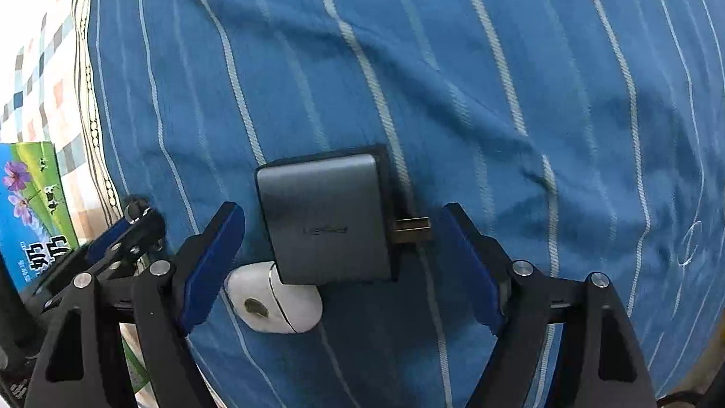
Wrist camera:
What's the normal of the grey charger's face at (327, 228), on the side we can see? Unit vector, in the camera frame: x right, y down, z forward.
[-0.29, 0.28, -0.91]

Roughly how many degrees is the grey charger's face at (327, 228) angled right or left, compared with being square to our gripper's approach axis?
Left by 22°.

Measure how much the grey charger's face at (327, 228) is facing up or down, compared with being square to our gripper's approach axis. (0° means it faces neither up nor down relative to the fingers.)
Up by 12°.

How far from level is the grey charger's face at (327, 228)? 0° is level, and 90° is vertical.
7°.

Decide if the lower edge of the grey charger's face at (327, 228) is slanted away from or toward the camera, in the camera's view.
Away.

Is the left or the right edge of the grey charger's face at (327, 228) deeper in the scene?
Left.

